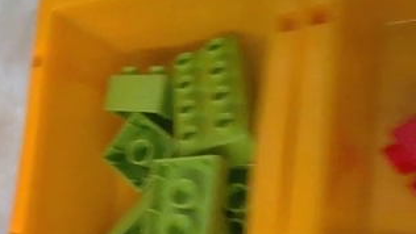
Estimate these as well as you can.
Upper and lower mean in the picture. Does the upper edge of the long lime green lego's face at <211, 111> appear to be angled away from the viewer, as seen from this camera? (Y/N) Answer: Y
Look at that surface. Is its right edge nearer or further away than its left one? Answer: nearer
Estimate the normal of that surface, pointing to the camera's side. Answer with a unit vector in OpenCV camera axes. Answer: x=-0.40, y=-0.50, z=-0.77
